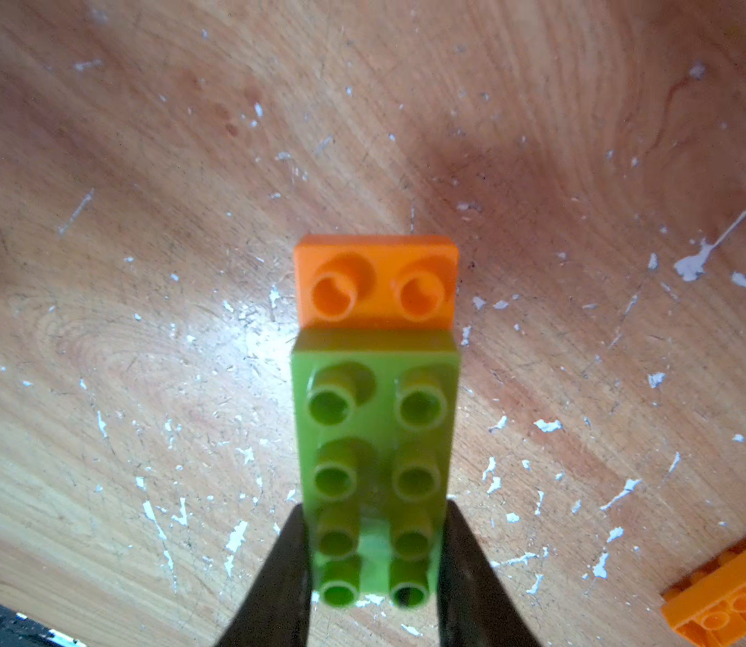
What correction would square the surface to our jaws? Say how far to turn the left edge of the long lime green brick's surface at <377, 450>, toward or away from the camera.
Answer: 0°
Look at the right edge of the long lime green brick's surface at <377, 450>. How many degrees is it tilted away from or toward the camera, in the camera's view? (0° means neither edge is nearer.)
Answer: 0°
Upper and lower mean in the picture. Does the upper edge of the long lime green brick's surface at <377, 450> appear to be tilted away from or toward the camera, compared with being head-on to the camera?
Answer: toward
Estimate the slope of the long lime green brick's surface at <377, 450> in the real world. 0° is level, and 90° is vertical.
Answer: 2°
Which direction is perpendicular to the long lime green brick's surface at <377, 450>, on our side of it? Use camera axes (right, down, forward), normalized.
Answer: x=-0.01, y=0.38, z=-0.93
